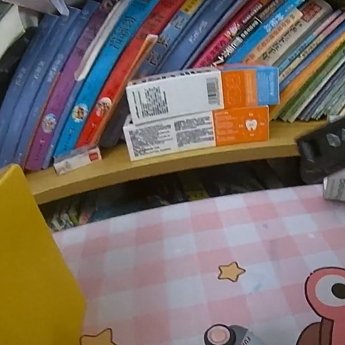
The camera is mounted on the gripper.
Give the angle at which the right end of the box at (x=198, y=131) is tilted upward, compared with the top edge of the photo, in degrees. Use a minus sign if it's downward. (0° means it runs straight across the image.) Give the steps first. Ends: right (x=270, y=122); left (x=126, y=145)
Result: 9
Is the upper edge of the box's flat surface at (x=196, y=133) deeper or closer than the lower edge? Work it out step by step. Normal (right, down, forward): [0.03, 0.40, -0.92]
Result: Closer
